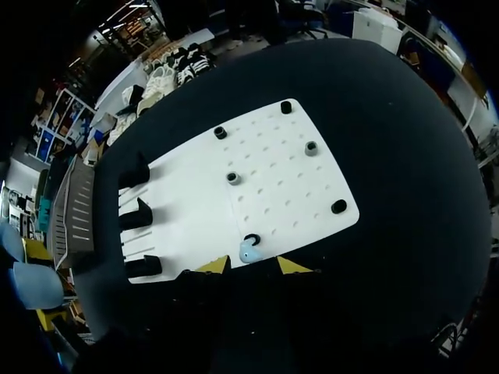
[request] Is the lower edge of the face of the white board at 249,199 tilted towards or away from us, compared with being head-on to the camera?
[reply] Towards us
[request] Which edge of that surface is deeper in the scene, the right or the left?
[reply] The left edge
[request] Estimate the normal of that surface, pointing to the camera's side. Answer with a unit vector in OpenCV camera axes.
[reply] x=-0.24, y=-0.29, z=-0.93
